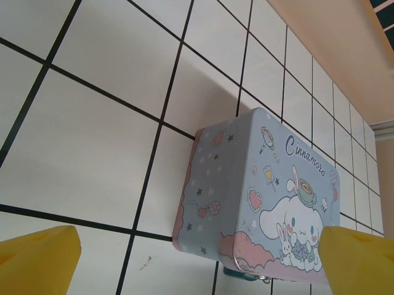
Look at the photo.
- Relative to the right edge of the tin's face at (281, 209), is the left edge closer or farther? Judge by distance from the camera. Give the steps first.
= Normal (right, down, forward): x=0.64, y=-0.16, z=-0.75
Result: Closer
